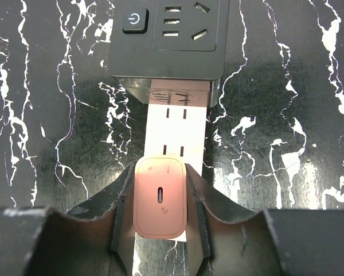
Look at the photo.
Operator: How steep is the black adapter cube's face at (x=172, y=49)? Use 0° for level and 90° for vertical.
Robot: 4 deg.
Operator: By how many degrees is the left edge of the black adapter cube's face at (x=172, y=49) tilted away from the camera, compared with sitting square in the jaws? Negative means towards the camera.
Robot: 9
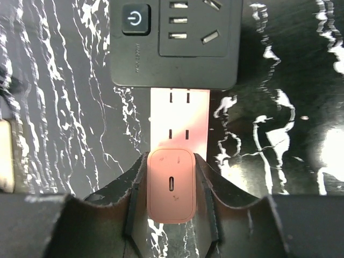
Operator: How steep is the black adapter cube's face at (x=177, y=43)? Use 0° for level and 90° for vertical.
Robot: 27 deg.
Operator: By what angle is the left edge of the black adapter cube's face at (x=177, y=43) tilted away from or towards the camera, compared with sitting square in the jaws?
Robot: 6 deg away from the camera.
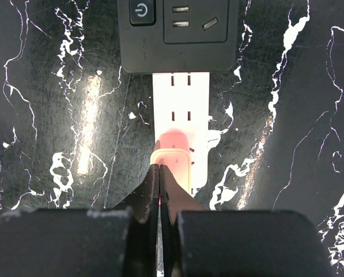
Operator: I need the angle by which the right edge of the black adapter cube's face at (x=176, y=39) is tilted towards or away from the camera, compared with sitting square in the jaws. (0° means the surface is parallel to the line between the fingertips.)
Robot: 4 deg towards the camera.
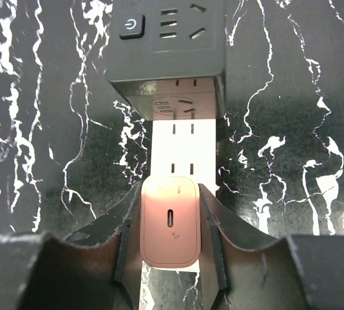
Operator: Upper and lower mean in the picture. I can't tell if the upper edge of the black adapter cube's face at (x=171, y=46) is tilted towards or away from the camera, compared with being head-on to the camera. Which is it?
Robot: Away from the camera.
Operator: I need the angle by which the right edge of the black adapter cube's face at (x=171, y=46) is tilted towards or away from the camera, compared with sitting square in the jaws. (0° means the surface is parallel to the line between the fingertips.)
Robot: 10 deg towards the camera.
